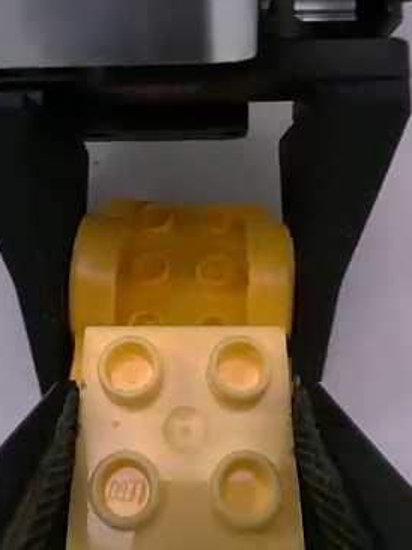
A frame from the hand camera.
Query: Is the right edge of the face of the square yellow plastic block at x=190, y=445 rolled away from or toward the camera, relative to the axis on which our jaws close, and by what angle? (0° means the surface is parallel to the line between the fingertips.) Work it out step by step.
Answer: Normal (right, down, forward): (0.01, -0.39, -0.92)
Line between the fingertips: (1.00, -0.01, 0.02)
Result: 0°
